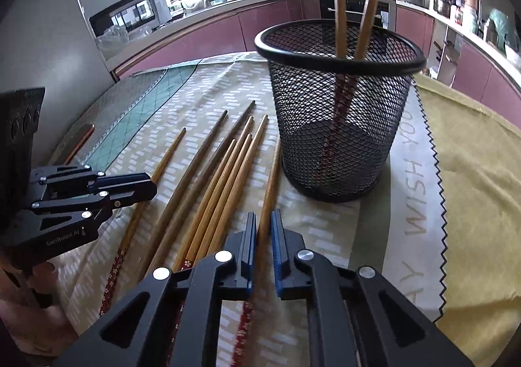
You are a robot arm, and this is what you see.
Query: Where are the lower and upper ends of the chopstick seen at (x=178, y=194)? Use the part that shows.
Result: (x=138, y=281) and (x=227, y=111)
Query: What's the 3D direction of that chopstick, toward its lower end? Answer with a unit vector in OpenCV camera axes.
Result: [-0.29, 0.82, -0.49]
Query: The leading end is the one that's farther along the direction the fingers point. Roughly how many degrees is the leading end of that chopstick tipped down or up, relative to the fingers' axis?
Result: 40° up
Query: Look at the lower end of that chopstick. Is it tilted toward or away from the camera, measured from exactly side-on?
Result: toward the camera
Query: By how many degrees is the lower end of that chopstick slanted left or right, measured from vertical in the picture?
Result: 28° left
